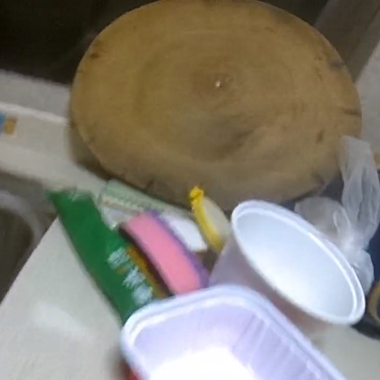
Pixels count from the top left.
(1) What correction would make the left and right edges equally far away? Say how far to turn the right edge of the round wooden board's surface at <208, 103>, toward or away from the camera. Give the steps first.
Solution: Normal (right, down, forward): [0.00, 0.01, -1.00]
Result: turn it toward the camera by 2°
